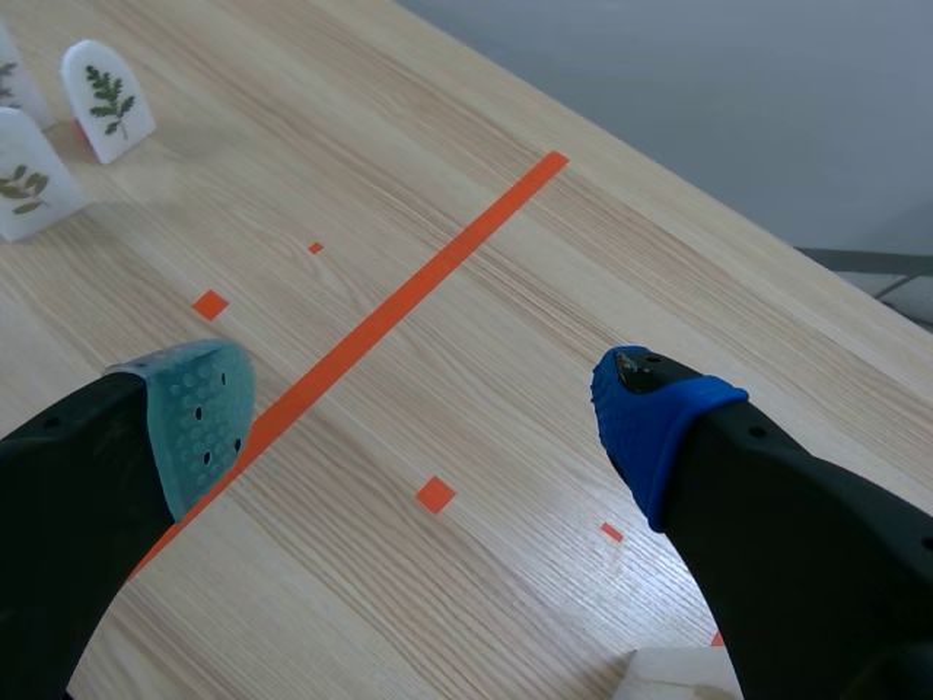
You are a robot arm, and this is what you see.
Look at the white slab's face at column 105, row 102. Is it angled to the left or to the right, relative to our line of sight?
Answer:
To the right.
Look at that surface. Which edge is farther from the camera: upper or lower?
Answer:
The lower edge.
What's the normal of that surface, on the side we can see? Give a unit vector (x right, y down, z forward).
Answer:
x=0.83, y=0.55, z=-0.14
